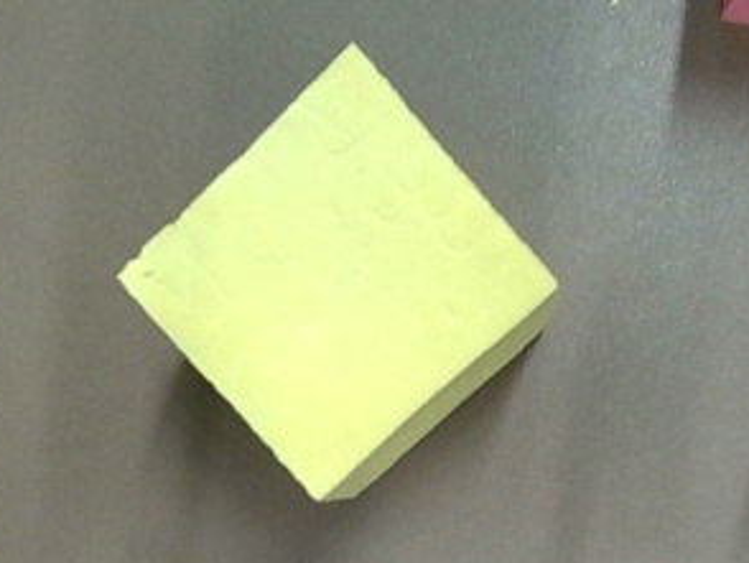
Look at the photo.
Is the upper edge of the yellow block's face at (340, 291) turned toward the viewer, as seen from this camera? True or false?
False.
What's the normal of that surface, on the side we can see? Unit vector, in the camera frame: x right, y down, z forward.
x=-0.11, y=-0.19, z=-0.97
